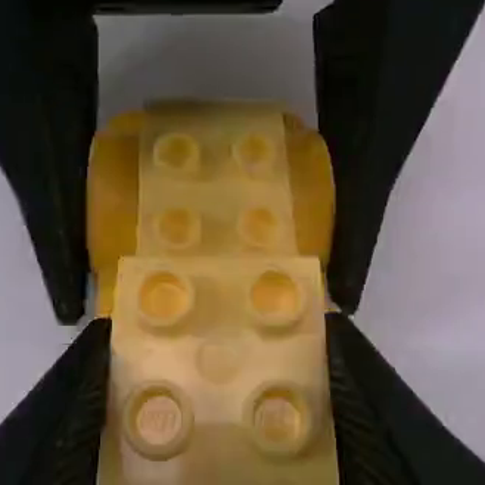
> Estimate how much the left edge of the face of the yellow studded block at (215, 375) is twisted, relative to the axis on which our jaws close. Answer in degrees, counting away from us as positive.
-3
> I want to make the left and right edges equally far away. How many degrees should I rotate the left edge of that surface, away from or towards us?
Turn it away from us by 1 deg
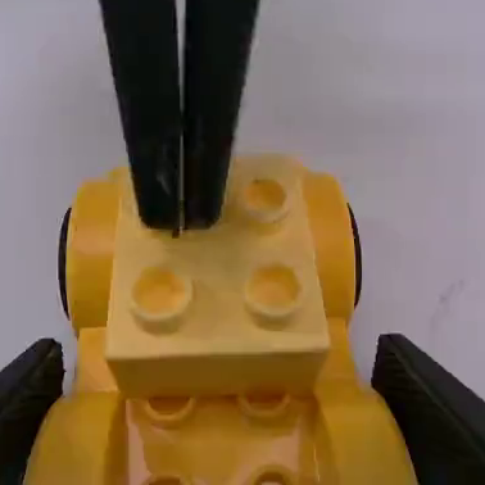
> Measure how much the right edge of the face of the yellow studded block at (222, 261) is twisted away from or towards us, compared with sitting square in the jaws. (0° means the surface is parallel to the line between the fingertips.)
Away from us by 1 deg
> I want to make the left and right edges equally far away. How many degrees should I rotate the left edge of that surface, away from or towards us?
0 deg
